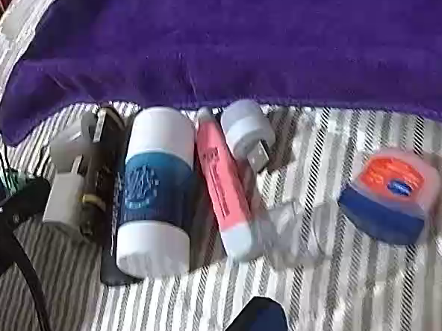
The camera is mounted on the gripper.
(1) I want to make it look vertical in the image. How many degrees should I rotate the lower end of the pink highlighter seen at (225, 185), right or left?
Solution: Turn it 18 degrees left
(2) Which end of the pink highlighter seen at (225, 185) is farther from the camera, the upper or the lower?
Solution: Upper
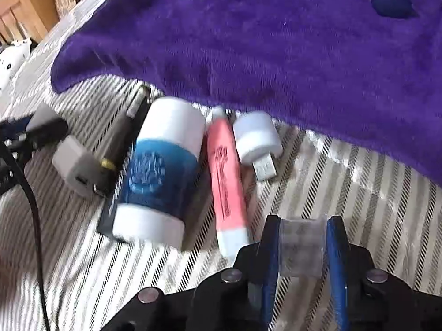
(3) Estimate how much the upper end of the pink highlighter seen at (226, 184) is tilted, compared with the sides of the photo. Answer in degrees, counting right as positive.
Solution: -7
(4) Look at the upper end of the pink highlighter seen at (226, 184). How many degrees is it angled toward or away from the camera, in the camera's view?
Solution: 26 degrees away
